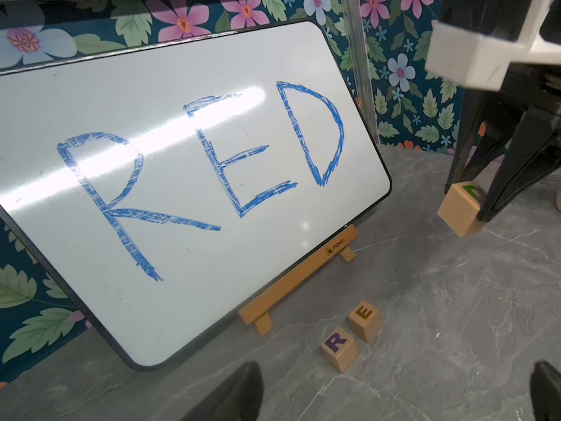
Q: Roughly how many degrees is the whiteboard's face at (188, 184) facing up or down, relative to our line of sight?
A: up by 8 degrees
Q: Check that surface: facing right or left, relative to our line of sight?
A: right
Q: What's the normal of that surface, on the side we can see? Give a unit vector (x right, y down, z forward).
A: (0.37, -0.07, -0.93)
